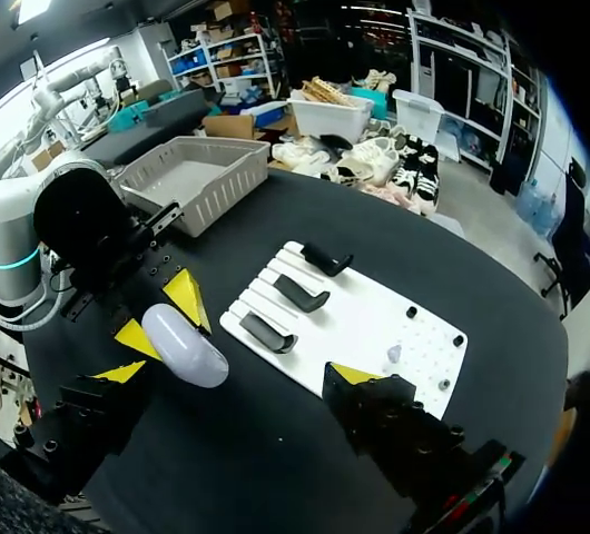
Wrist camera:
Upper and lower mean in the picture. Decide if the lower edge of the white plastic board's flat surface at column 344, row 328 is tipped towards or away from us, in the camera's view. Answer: towards
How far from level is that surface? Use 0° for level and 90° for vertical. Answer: 1°
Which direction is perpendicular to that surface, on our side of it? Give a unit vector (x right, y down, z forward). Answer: x=-0.05, y=-0.60, z=-0.80
